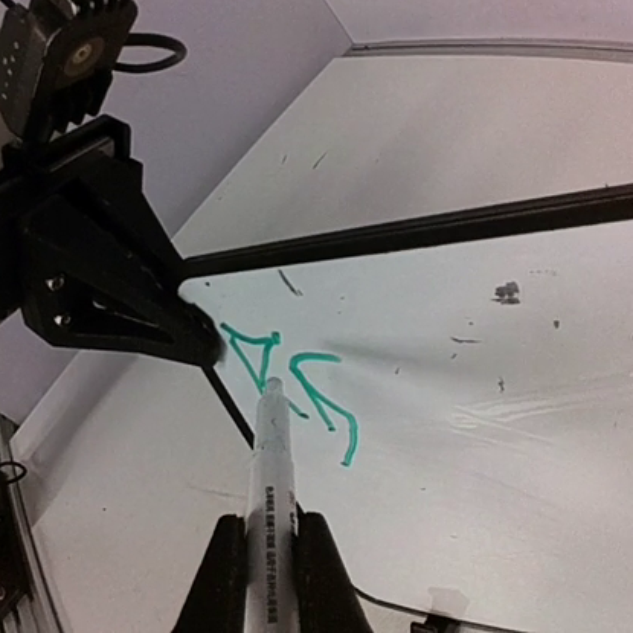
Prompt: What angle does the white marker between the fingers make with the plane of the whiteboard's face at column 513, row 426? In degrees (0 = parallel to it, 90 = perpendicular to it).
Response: 55°

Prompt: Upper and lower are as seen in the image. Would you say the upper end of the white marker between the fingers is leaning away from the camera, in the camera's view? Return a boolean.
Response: True

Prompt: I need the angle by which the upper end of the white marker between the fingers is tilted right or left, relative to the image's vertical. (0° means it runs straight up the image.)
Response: 1° right

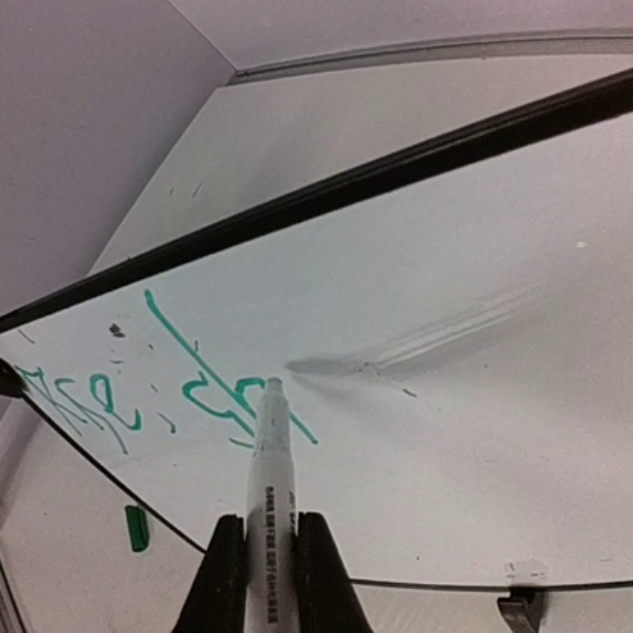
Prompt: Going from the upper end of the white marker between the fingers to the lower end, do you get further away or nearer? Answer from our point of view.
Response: Nearer

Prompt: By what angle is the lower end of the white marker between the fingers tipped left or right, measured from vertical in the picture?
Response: 1° left

